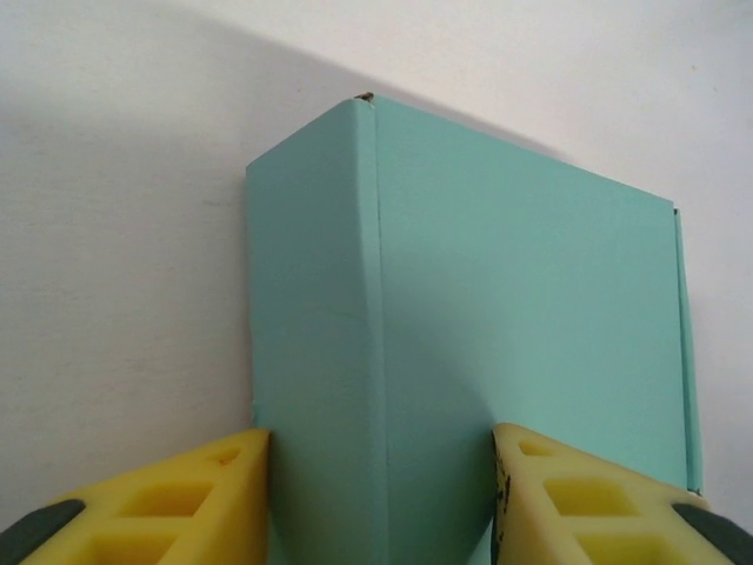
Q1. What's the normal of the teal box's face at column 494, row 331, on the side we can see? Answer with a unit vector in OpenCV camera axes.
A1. [0.63, -0.09, -0.77]

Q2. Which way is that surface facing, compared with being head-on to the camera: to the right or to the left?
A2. right

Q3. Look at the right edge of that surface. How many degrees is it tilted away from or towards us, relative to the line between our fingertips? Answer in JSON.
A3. {"direction": "away", "degrees": 39}

